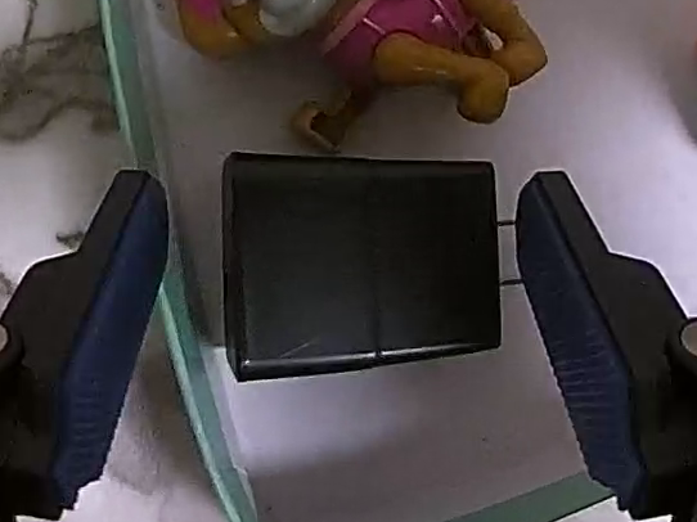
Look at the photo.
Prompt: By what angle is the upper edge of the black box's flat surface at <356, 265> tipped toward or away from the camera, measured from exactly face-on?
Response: 0 degrees

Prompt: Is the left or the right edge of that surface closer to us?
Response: left

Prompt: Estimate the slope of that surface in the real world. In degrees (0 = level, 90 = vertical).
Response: 2 degrees

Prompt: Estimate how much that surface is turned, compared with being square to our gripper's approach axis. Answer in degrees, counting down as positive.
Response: -35

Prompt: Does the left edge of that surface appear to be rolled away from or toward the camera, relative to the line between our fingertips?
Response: toward

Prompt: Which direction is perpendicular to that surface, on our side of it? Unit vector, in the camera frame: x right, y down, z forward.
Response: x=0.19, y=0.00, z=-0.98

